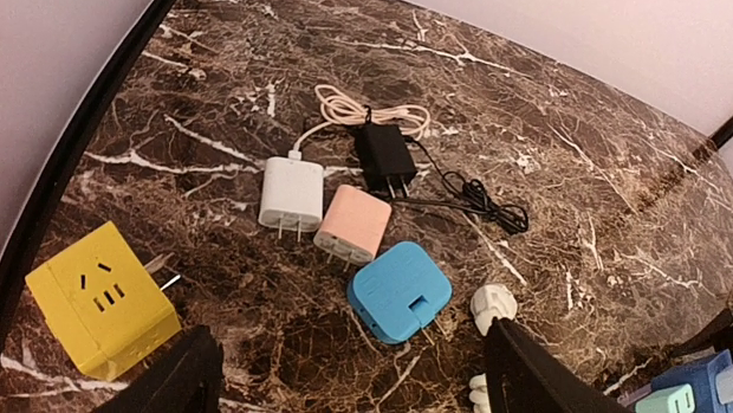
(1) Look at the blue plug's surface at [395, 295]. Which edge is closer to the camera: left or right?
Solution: The left edge.
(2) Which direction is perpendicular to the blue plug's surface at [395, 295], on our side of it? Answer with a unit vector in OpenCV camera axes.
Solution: x=0.36, y=-0.46, z=-0.81
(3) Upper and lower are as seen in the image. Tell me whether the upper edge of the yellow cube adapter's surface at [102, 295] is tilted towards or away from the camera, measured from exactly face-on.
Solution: Away from the camera.
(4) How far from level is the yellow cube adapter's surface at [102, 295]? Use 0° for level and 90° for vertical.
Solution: 1 deg.
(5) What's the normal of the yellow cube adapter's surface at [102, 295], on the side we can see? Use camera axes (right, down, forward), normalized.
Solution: x=0.34, y=-0.47, z=-0.82
